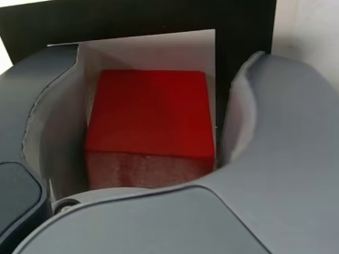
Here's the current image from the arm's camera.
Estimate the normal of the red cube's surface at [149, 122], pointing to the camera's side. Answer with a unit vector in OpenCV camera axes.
(0.03, -0.64, -0.76)
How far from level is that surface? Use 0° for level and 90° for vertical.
88°
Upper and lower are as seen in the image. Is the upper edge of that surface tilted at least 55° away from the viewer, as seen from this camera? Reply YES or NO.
NO
